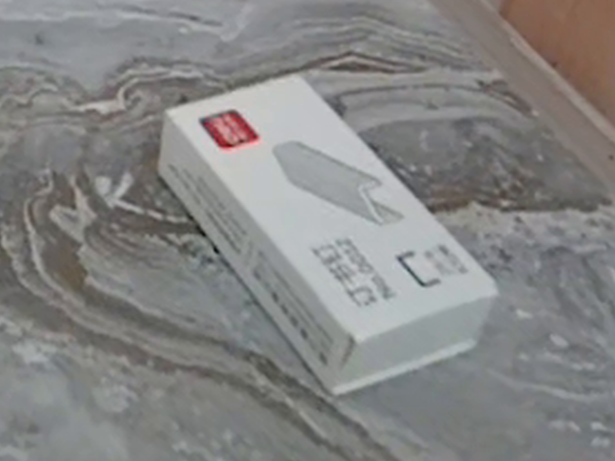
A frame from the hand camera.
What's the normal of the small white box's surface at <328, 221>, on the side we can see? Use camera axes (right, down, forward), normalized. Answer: (0.22, -0.69, -0.69)
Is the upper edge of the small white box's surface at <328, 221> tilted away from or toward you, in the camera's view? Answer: away
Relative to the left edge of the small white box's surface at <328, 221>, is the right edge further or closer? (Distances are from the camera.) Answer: further
